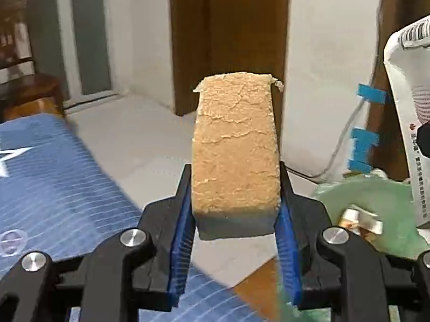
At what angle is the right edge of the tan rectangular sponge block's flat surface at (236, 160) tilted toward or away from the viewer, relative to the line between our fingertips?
toward by 3 degrees

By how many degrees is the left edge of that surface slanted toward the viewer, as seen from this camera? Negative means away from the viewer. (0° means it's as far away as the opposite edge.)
-2

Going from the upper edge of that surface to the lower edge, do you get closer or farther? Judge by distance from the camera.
closer

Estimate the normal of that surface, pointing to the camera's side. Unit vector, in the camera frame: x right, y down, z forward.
(-0.09, -0.44, -0.89)

